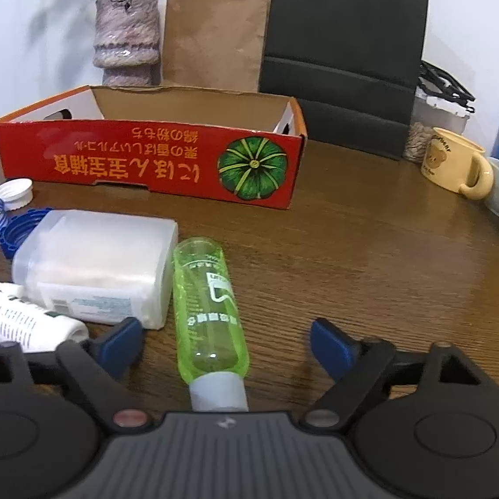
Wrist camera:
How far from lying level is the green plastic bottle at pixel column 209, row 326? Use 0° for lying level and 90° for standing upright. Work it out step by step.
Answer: Ends: upper column 196, row 237; lower column 223, row 415
Axis, lower to upper (right, down, forward): [-0.20, -0.65, 0.73]
Up: [0.12, -0.80, -0.58]
Result: 4°
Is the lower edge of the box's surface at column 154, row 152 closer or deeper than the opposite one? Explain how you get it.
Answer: Normal (right, down, forward): [-0.09, 0.61, -0.79]
Result: deeper
